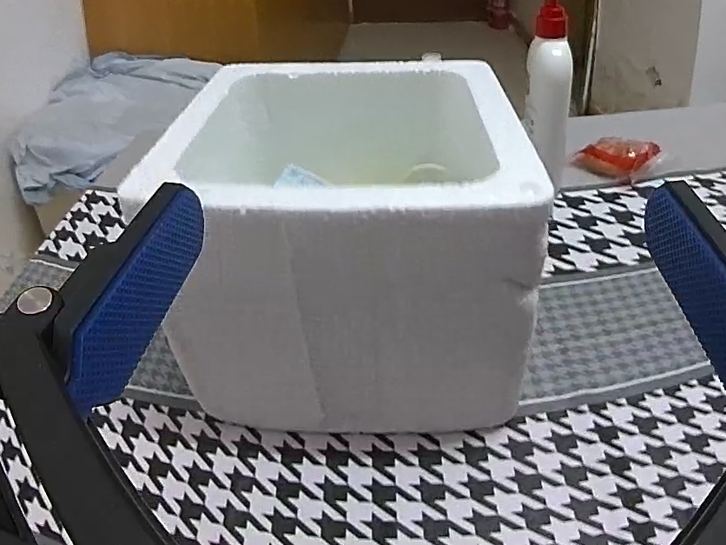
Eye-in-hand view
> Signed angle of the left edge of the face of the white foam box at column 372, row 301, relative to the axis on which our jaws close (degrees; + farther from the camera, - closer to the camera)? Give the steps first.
Normal (right, down, forward): x=-0.03, y=0.65, z=-0.76
Line between the fingertips: x=1.00, y=0.02, z=-0.09
Result: -3
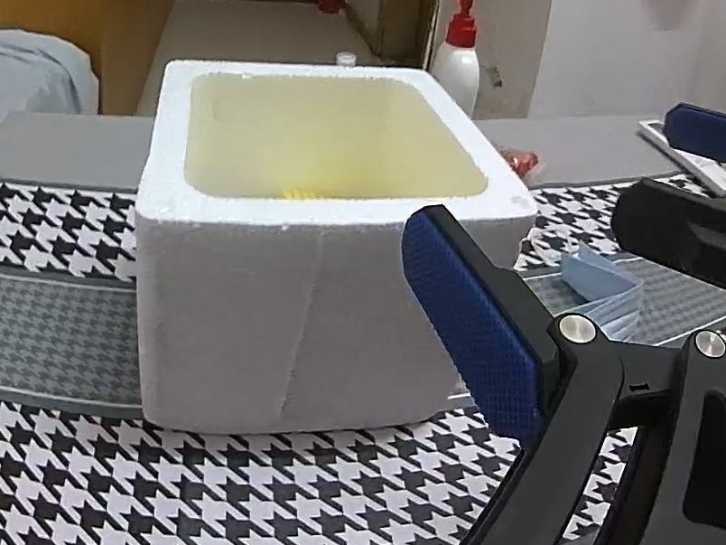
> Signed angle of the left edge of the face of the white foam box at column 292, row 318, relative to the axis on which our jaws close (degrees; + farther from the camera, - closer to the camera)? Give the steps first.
Normal (right, down, forward): x=0.22, y=0.67, z=-0.70
Line between the fingertips: x=0.94, y=-0.07, z=0.34
Result: 4
